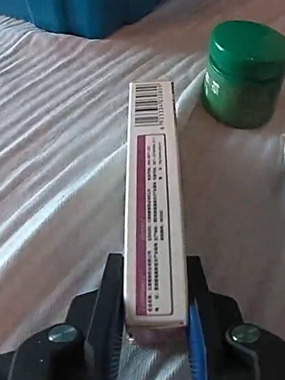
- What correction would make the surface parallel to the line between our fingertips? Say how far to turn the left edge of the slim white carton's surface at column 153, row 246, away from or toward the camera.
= Turn it toward the camera by 2°.
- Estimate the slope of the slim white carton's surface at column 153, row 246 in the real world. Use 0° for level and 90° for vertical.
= 3°.
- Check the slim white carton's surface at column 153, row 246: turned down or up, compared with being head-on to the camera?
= Up.
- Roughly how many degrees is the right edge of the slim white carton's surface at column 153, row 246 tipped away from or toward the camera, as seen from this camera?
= Toward the camera by 1°.
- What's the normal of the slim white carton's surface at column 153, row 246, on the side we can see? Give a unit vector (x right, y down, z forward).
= [-0.05, -0.56, -0.83]
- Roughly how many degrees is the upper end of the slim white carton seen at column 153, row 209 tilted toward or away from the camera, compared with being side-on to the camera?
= Away from the camera by 38°.
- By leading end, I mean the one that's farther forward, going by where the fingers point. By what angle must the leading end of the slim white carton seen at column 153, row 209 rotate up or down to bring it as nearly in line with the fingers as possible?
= Turn it down by 37°.
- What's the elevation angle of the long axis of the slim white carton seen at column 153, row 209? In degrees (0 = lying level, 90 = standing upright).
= 1°.
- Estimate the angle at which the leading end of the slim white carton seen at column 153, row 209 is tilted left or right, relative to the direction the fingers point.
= 0°.
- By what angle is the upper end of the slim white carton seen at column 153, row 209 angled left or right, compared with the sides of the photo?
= 0°.
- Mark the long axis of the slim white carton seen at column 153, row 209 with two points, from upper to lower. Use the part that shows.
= column 152, row 80 and column 153, row 337
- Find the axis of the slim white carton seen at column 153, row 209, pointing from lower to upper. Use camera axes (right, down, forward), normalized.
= [0.02, -0.81, 0.58]
